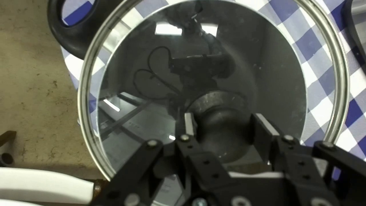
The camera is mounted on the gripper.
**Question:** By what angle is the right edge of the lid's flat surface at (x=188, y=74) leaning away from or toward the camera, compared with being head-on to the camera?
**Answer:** away by 2 degrees

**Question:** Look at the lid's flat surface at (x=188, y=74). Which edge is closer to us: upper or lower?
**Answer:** upper

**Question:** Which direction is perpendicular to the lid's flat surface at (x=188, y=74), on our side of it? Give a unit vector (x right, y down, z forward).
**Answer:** (0.02, 0.31, -0.95)

